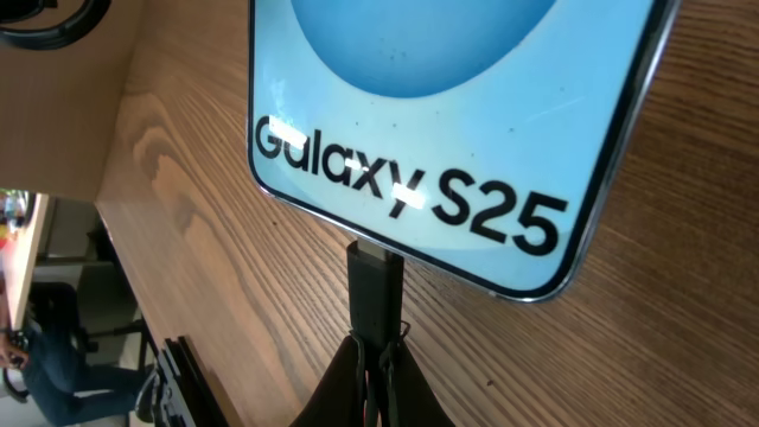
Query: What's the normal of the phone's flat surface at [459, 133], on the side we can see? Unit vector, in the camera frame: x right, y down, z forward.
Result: (-0.58, 0.19, -0.79)
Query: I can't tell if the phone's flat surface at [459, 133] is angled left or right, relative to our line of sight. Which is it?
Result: left
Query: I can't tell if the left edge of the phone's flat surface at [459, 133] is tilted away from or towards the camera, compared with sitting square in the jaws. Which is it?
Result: away from the camera
